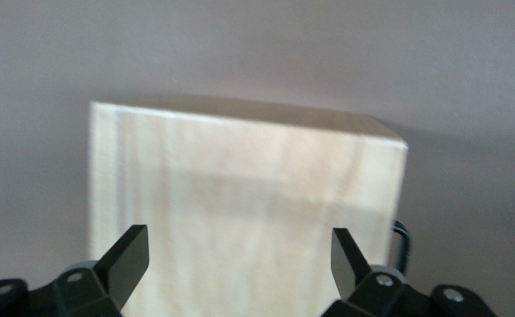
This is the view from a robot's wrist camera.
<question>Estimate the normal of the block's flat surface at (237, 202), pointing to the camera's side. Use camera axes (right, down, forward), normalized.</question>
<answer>x=-0.17, y=0.22, z=-0.96</answer>
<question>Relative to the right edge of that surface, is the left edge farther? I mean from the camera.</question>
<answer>yes</answer>
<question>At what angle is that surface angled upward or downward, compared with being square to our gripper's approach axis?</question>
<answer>down by 2 deg</answer>
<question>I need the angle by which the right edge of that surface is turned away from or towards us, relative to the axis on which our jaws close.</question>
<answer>towards by 10 deg</answer>
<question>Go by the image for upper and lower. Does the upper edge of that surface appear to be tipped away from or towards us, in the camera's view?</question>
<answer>towards</answer>
